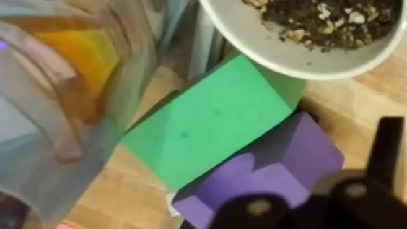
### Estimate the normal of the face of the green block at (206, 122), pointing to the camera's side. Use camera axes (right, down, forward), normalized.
[-0.23, 0.51, -0.83]

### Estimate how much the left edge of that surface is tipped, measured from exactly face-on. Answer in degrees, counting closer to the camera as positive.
-16

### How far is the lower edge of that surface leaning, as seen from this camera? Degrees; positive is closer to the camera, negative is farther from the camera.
-32

